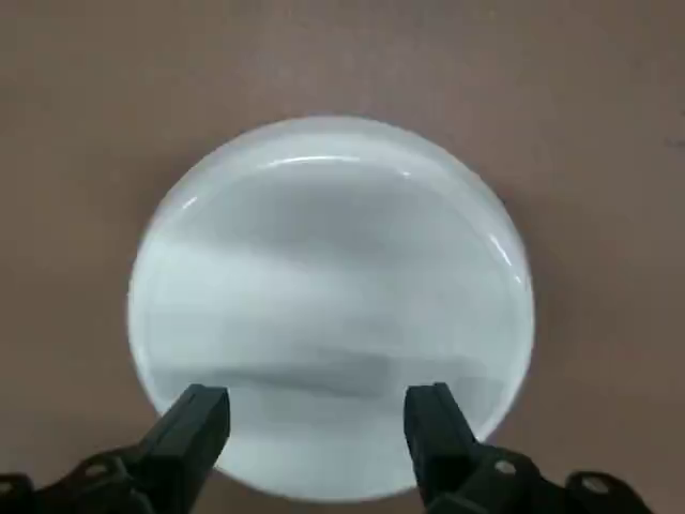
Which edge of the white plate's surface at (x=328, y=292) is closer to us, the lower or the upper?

upper

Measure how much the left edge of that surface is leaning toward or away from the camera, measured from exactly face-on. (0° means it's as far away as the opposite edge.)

away by 5°

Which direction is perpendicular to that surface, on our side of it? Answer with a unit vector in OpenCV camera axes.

x=-0.04, y=0.27, z=-0.96

